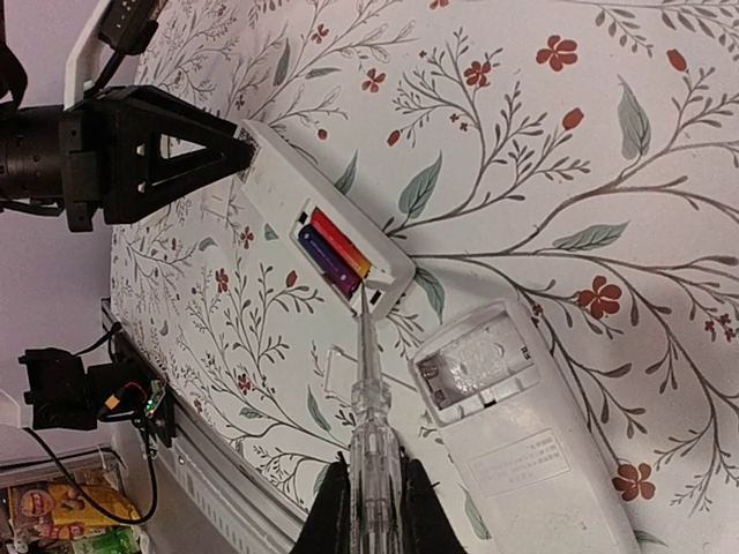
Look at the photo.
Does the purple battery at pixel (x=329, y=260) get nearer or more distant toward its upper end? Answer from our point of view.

More distant.

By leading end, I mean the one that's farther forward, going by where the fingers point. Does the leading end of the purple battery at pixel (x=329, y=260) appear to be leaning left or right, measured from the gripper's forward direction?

Left.

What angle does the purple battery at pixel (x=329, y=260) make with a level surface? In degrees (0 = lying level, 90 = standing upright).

2°.

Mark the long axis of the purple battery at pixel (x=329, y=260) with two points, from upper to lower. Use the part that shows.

(x=301, y=229) and (x=356, y=292)

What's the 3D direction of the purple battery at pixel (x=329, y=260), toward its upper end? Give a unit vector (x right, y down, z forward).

x=-0.61, y=-0.66, z=0.43

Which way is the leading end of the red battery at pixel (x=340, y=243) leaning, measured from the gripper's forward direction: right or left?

Left.

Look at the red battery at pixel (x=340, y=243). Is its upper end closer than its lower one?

No.

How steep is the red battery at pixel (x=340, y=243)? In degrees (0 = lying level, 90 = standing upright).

2°.

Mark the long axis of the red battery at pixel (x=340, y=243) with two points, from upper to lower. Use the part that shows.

(x=311, y=213) and (x=369, y=273)

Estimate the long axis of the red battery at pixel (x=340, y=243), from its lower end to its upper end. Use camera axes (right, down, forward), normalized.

x=-0.62, y=-0.65, z=0.44

